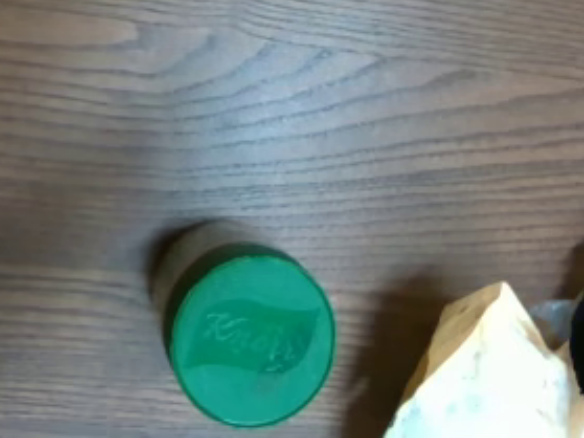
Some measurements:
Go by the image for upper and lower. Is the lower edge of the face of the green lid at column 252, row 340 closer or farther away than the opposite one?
farther away
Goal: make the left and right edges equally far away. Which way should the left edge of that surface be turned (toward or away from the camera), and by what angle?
turn it 14 degrees away from the camera
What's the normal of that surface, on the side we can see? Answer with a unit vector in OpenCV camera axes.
x=0.29, y=0.14, z=-0.95
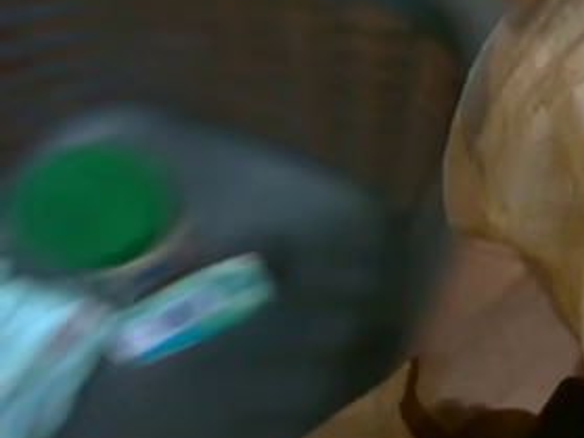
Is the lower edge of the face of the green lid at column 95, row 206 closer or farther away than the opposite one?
closer
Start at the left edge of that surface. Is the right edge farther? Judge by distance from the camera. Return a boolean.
false
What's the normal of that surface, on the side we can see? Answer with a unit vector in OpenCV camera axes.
x=-0.15, y=-0.29, z=-0.94
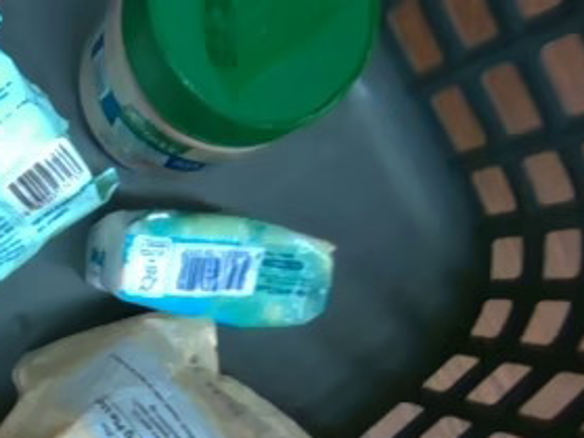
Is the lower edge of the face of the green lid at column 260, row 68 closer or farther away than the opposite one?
closer
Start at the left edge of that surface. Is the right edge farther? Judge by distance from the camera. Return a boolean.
true
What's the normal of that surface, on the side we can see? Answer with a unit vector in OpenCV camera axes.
x=0.48, y=-0.09, z=-0.87
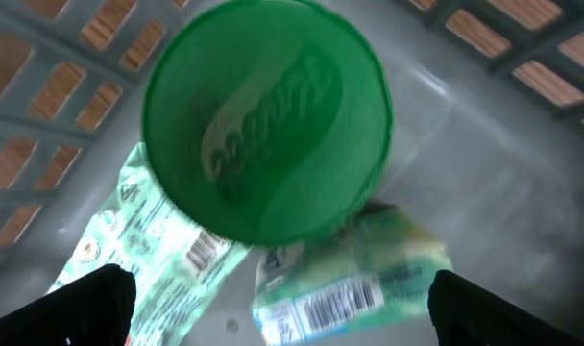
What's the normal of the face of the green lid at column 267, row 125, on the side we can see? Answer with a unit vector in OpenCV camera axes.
x=-0.06, y=0.02, z=-1.00
